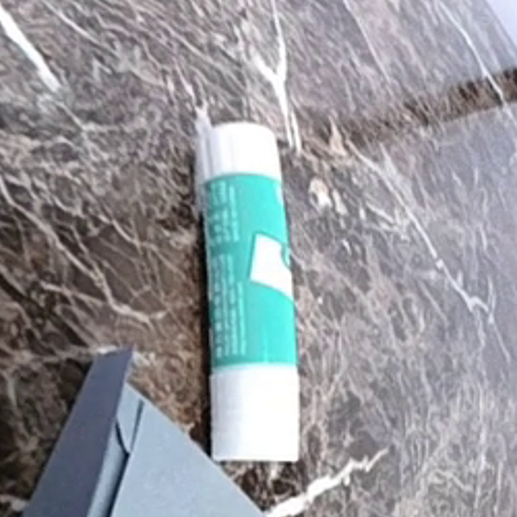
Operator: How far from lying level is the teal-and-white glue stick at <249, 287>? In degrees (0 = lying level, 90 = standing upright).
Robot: 1 deg
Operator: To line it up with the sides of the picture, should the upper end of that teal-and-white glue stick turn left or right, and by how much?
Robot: Turn it 5 deg right
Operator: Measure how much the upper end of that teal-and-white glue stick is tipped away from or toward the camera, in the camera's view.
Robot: 16 deg away
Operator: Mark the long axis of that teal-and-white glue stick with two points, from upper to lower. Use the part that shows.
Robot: <228, 116> and <256, 460>
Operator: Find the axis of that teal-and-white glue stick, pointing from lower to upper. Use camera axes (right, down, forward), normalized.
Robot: (-0.07, -0.95, 0.29)
